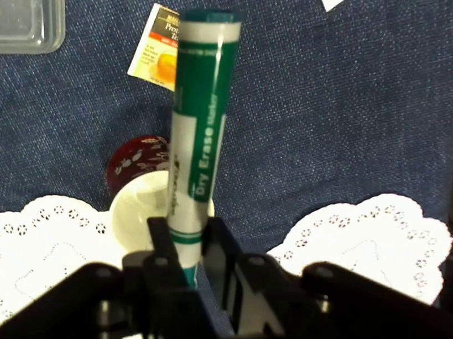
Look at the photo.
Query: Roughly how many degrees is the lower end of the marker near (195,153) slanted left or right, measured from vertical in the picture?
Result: Left by 6 deg
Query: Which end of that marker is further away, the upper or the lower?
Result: Lower
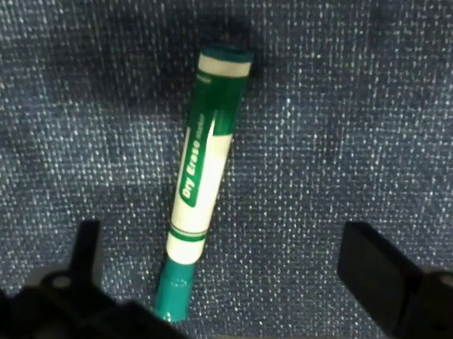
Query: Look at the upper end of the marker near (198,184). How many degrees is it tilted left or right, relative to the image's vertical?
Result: Right by 12 deg
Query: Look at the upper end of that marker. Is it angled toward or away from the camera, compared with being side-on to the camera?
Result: Toward
